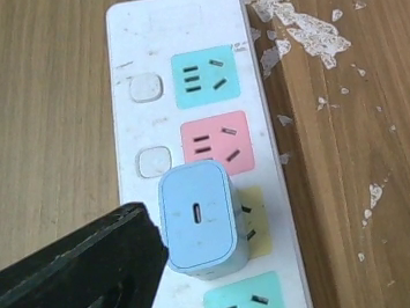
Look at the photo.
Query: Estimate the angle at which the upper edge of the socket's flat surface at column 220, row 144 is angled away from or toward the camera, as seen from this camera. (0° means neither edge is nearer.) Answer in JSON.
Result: {"direction": "away", "degrees": 18}
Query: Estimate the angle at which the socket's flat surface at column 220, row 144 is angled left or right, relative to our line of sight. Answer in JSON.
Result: {"direction": "left", "degrees": 10}
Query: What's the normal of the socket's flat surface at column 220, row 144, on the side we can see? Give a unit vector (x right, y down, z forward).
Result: x=-0.19, y=-0.29, z=-0.94
